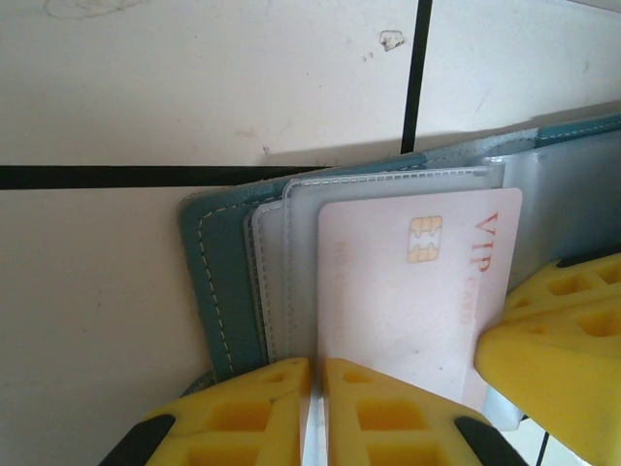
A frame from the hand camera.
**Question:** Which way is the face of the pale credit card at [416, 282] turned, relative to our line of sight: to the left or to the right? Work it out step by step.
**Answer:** Normal (right, down, forward): (0.31, 0.29, -0.91)
Result: to the right

